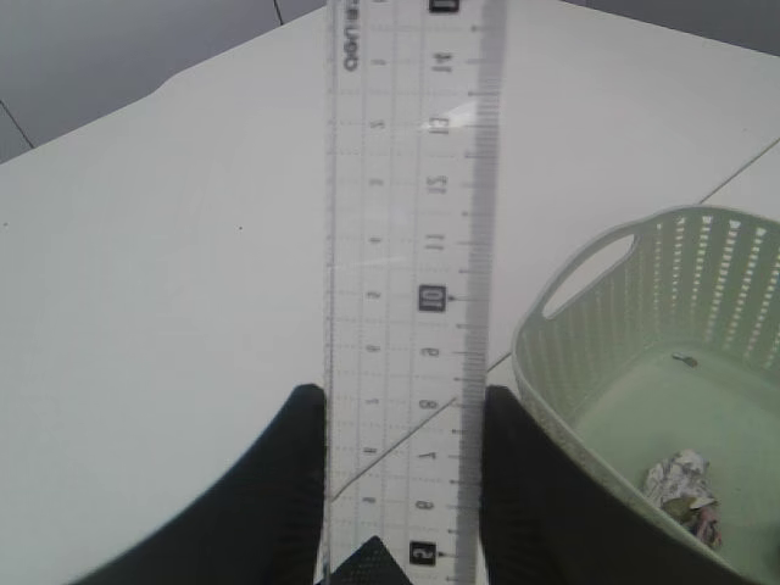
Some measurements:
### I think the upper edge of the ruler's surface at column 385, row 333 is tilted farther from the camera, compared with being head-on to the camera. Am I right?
no

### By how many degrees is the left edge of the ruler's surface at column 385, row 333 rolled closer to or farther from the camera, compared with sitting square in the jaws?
farther from the camera by 7 degrees

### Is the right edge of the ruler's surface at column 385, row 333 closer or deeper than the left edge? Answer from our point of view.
closer

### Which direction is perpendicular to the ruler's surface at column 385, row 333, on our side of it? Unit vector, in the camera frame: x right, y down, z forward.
[-0.13, 0.20, -0.97]

